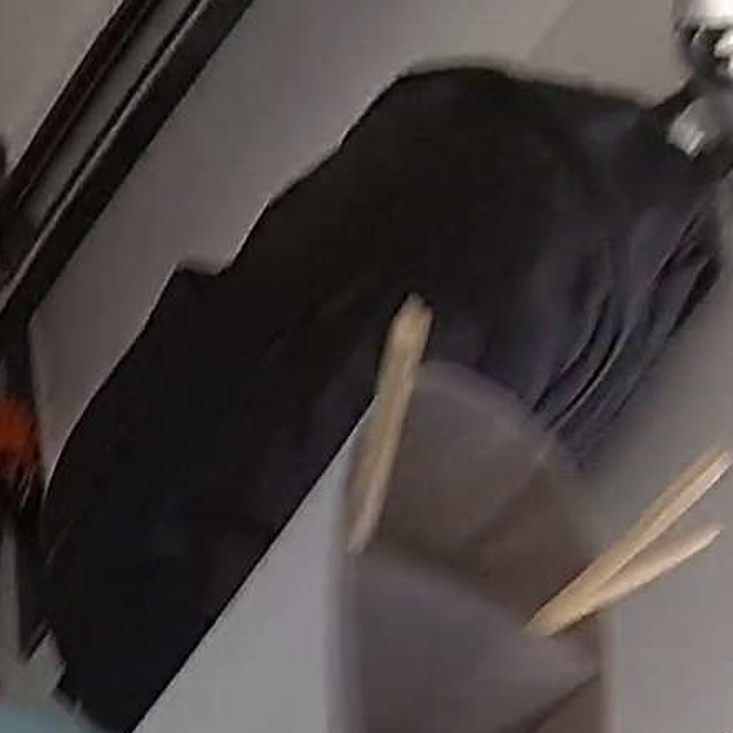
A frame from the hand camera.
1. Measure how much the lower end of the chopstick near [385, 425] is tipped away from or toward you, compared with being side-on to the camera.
Away by 26°
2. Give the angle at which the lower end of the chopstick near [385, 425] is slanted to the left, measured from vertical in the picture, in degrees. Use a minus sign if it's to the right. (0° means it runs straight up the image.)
14
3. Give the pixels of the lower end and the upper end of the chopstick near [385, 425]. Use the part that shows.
[351, 553] and [414, 296]
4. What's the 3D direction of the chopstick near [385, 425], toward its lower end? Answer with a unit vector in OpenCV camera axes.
[-0.22, 0.89, 0.39]
